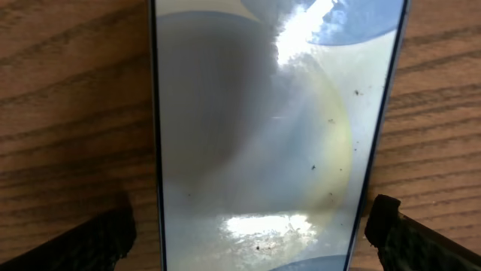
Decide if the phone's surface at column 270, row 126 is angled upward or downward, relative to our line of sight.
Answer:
Down
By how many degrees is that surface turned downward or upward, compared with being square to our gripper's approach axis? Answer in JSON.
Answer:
{"direction": "up", "degrees": 9}
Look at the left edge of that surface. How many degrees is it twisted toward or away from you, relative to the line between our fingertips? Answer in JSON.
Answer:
{"direction": "toward", "degrees": 3}
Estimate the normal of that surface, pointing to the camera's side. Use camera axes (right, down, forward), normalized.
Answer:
x=0.04, y=0.29, z=-0.96
